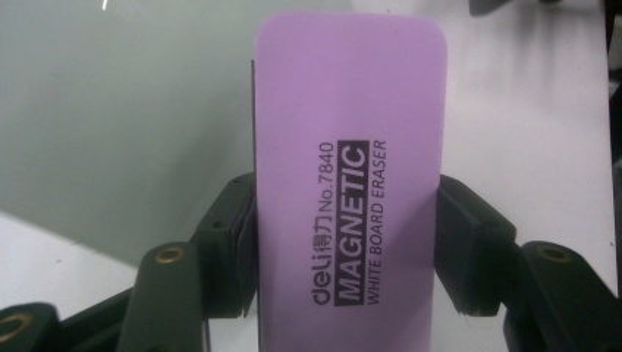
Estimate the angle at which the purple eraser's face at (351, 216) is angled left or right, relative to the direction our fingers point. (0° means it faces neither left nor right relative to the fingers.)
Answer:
1 degree right
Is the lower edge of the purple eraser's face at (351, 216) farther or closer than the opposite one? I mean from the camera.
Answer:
farther
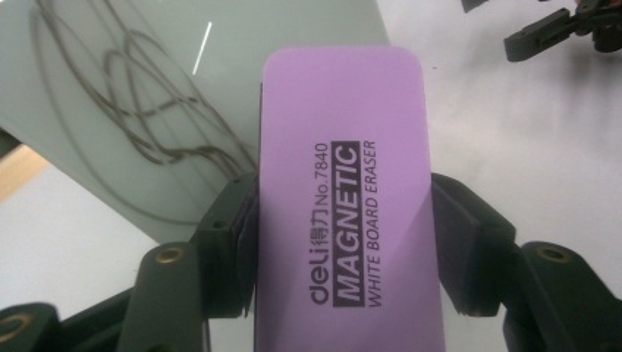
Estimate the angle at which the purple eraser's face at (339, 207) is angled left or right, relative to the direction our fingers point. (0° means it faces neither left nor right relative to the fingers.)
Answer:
0 degrees
